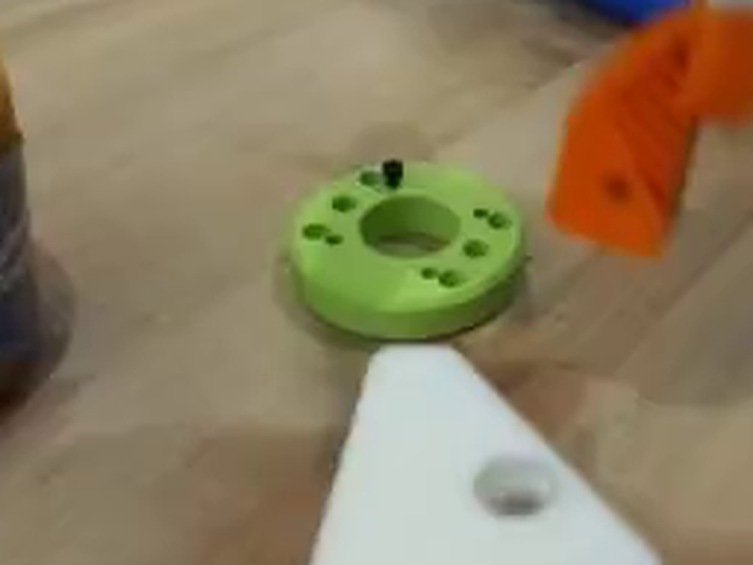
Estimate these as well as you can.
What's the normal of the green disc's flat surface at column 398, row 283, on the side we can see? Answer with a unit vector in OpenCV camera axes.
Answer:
(-0.05, -0.74, -0.67)
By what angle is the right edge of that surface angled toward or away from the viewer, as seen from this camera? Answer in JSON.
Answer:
{"direction": "toward", "degrees": 3}
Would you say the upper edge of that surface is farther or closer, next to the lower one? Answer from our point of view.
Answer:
Farther
